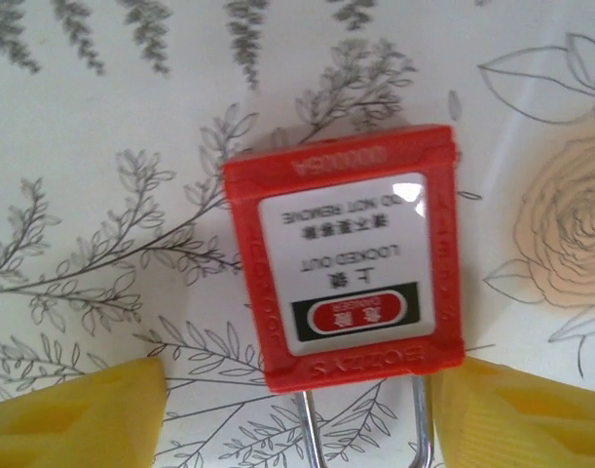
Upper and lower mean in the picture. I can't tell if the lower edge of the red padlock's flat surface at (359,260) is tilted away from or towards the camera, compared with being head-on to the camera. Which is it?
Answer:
Away
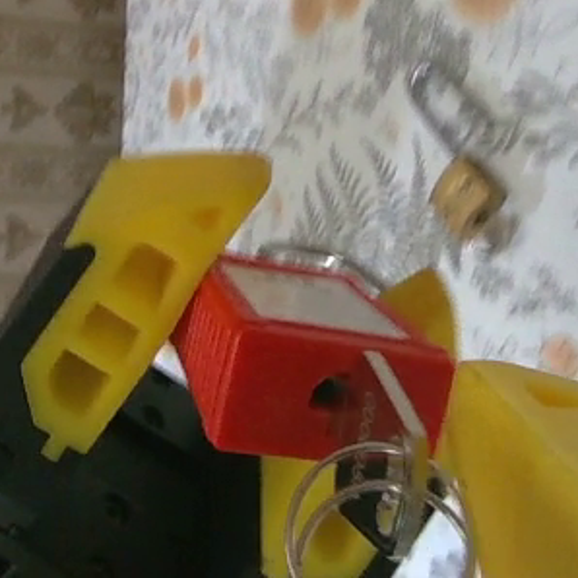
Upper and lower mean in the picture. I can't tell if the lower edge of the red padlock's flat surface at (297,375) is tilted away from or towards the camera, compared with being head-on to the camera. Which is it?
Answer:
Away
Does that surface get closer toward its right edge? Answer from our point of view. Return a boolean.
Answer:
False
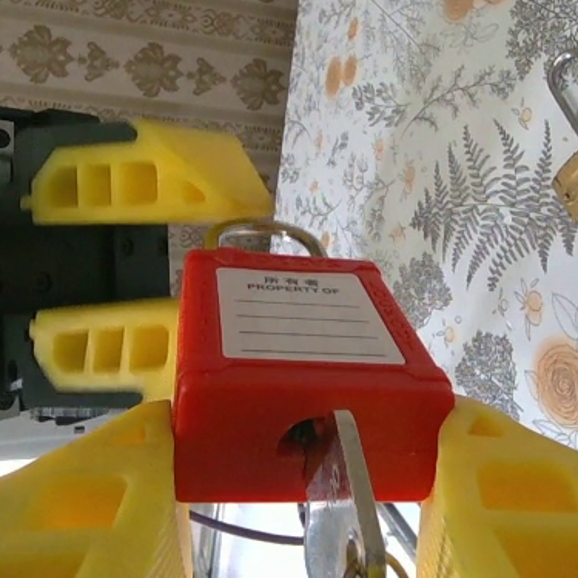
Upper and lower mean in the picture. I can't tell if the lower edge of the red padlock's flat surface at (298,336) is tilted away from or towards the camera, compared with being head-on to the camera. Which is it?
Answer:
Towards
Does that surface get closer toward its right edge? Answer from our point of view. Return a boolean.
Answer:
False
